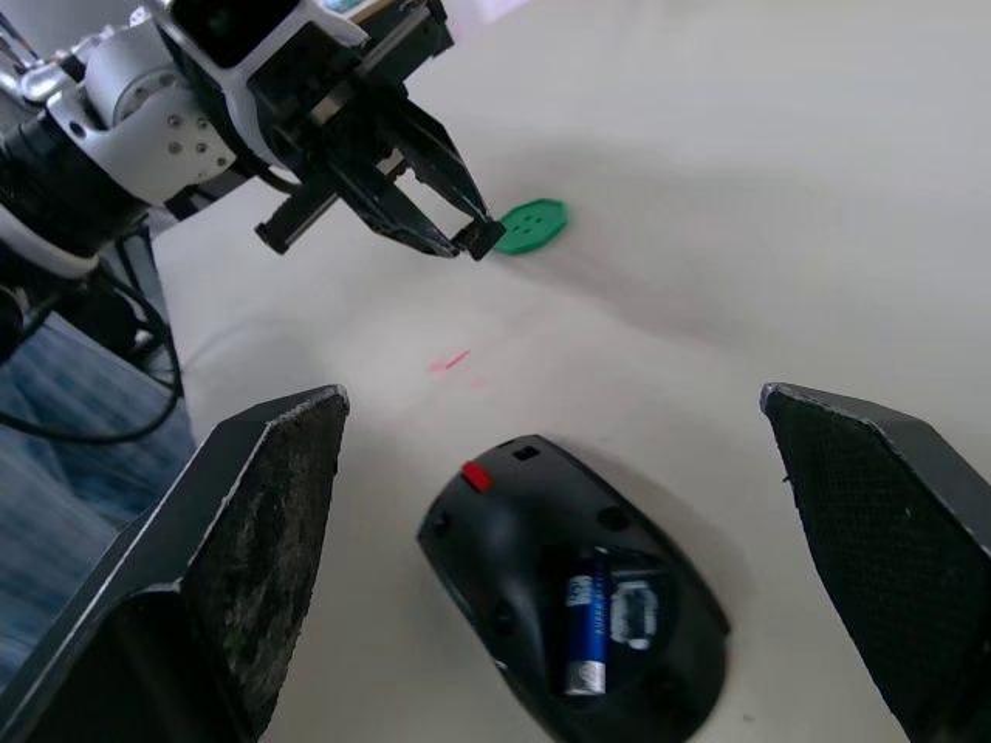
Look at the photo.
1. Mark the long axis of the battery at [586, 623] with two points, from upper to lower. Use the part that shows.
[586, 555] and [586, 697]
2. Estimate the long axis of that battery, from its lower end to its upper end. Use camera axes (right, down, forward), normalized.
x=0.08, y=-0.83, z=0.56
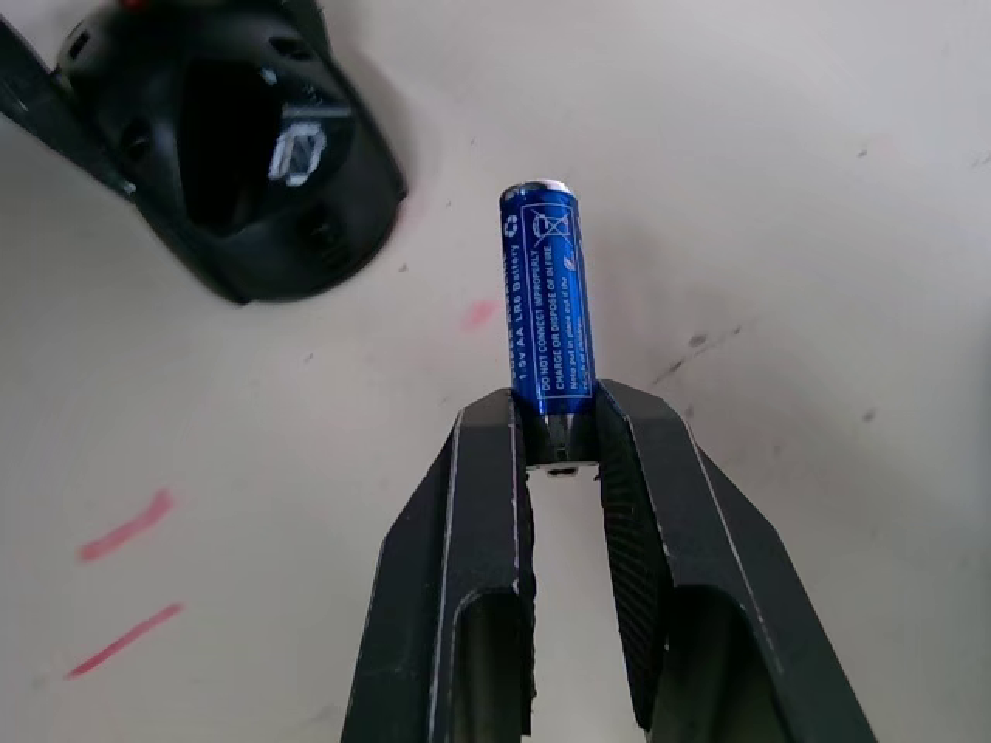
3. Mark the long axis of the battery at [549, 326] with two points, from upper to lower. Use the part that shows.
[533, 180] and [564, 468]
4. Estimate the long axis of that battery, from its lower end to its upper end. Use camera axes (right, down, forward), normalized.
x=-0.08, y=-0.96, z=0.27
